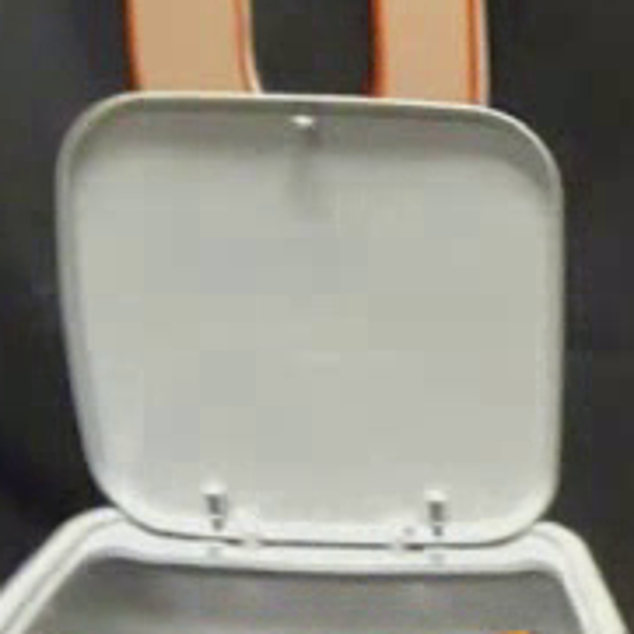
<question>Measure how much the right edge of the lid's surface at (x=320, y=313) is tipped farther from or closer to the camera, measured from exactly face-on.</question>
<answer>5 degrees closer.</answer>
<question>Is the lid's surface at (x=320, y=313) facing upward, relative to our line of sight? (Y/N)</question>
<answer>N</answer>
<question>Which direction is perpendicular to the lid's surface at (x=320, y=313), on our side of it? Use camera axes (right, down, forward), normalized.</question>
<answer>(-0.08, 0.32, -0.94)</answer>
